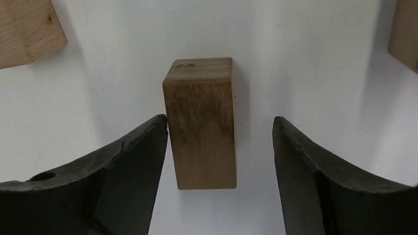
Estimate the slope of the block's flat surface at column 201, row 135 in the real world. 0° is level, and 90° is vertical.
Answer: 3°
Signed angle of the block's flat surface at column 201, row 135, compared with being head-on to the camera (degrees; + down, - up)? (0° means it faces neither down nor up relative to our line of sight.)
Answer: 33
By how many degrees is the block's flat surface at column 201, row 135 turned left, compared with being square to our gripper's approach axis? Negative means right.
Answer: -3
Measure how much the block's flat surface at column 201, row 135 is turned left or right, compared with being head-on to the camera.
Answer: left by 4°
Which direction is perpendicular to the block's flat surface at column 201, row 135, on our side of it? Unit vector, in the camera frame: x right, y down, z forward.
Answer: (-0.03, 0.49, -0.87)
